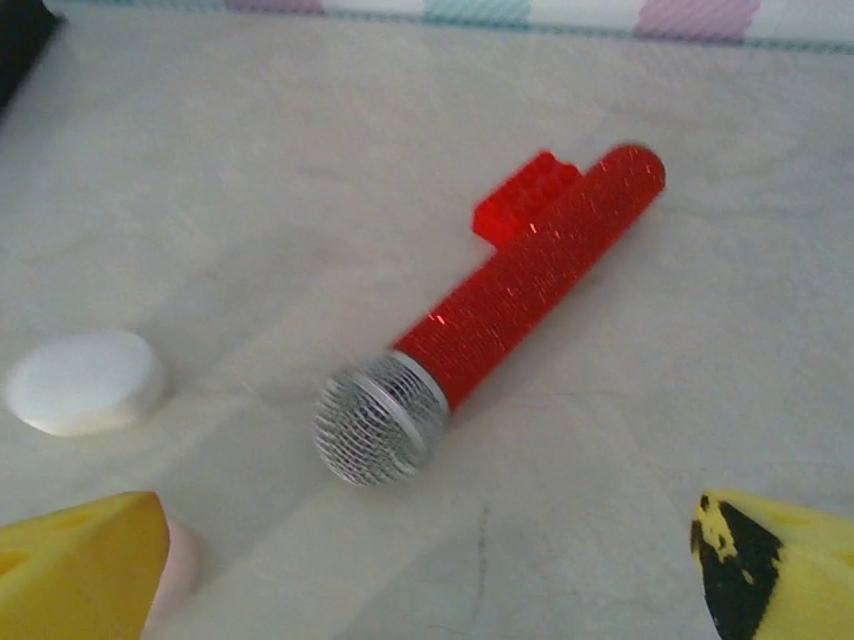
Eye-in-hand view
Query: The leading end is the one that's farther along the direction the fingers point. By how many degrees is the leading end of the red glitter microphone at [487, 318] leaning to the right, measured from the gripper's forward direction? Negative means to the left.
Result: 44
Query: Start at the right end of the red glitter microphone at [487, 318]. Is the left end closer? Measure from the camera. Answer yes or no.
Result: yes
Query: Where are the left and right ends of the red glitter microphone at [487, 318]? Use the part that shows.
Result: [332, 471] and [654, 153]
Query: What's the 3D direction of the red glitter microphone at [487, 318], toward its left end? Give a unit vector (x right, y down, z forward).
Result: (-0.65, 0.59, -0.47)
